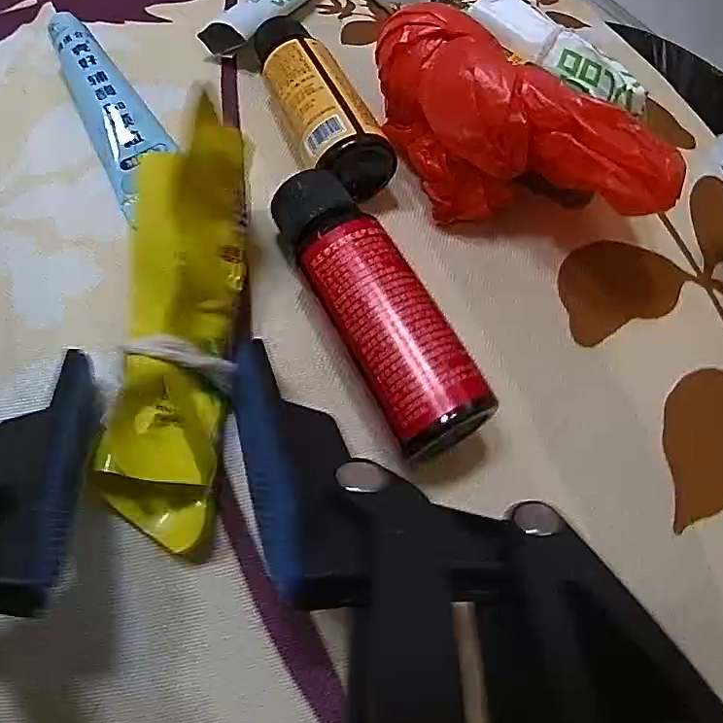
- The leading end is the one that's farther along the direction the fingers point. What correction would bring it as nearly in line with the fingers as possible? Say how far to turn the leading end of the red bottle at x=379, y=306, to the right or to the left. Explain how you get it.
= Ends: upper x=294, y=174; lower x=458, y=441
Axis, lower to upper (right, down, forward): (-0.47, -0.82, 0.33)
Fingers: (-0.31, -0.48, 0.82)
Result: Turn it right by 20°
